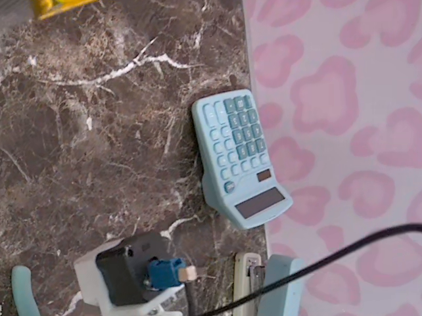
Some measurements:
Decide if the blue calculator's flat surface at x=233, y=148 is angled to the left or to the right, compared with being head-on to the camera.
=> To the right.
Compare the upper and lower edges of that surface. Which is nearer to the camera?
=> The lower edge.
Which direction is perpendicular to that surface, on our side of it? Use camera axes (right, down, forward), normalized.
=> [0.80, -0.28, -0.53]
